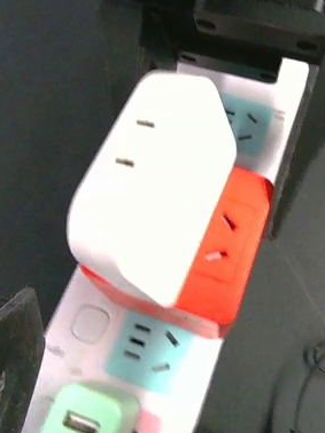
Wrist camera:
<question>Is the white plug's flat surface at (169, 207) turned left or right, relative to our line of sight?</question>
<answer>Right.</answer>
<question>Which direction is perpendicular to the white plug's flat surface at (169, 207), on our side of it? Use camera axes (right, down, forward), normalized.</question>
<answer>[0.86, 0.24, -0.45]</answer>
